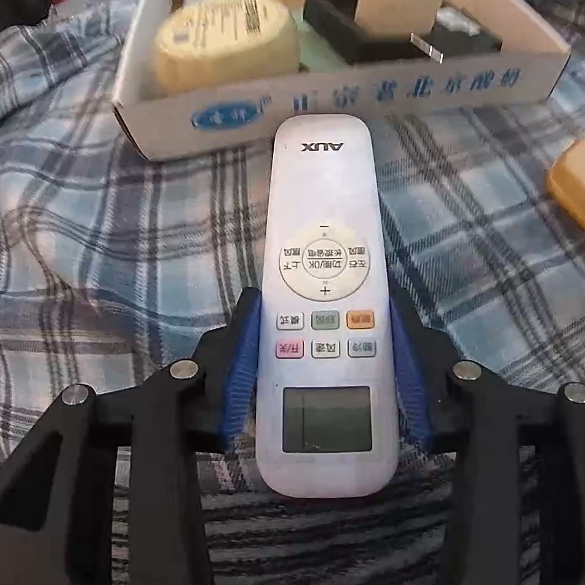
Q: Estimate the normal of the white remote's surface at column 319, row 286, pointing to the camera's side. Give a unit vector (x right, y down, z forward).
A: x=-0.12, y=-0.39, z=-0.91
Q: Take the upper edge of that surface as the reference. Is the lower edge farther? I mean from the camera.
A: no
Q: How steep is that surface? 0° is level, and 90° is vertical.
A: 3°
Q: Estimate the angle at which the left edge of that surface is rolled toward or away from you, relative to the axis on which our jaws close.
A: away by 4°
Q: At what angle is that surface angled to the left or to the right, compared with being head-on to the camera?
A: left by 4°
